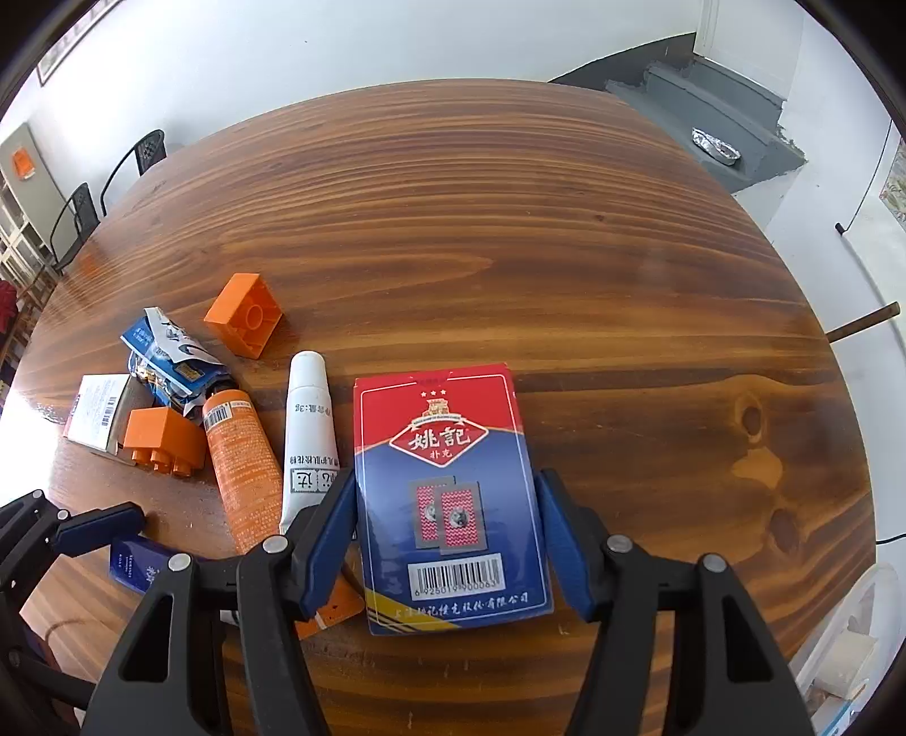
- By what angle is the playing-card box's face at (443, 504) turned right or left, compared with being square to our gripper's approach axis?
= left by 3 degrees
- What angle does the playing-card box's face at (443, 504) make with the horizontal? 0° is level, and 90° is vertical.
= 1 degree
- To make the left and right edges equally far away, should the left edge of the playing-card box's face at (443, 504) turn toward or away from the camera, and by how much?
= turn it toward the camera by 3 degrees
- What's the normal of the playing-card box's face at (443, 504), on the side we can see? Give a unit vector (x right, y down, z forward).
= (-0.02, -0.49, -0.87)
